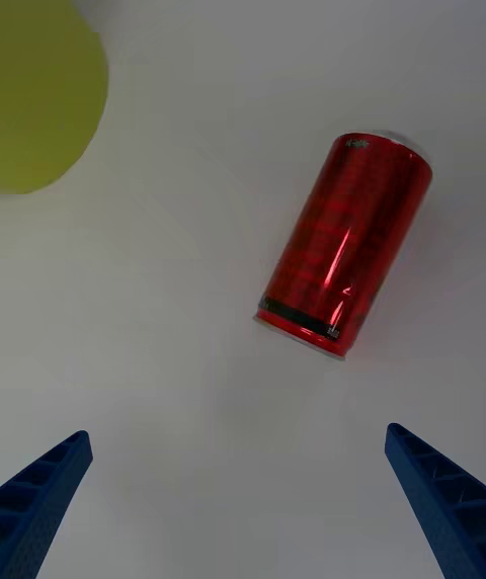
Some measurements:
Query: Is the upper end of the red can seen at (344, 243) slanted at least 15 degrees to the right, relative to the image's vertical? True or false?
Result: true
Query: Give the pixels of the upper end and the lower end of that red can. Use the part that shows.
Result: (393, 133) and (300, 339)
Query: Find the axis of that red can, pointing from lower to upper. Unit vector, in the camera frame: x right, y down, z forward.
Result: (0.41, -0.91, 0.03)
